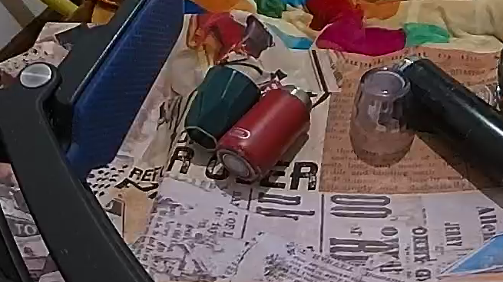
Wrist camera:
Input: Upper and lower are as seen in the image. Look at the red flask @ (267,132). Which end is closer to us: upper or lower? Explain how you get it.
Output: Ends: lower (230,173); upper (304,89)
Axis, upper to lower (right, down, forward): [-0.56, 0.66, -0.50]
Result: lower
